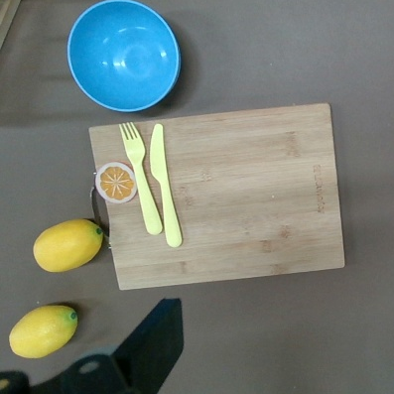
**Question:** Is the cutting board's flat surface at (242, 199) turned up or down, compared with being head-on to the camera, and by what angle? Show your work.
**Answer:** Normal (right, down, forward): x=-0.27, y=0.23, z=-0.93
Result: down by 14°

